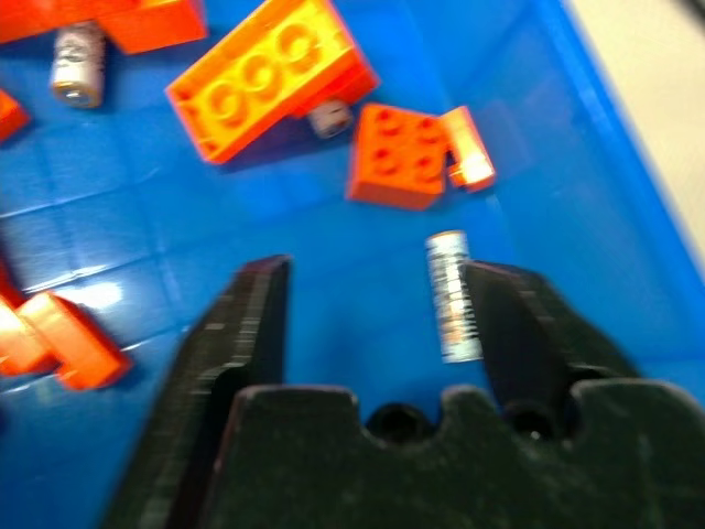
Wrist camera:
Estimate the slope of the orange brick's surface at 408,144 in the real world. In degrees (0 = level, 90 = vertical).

5°

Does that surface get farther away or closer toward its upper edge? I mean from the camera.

farther away

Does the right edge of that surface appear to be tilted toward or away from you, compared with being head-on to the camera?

away

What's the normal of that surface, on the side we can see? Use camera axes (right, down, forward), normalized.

[0.29, -0.21, -0.93]

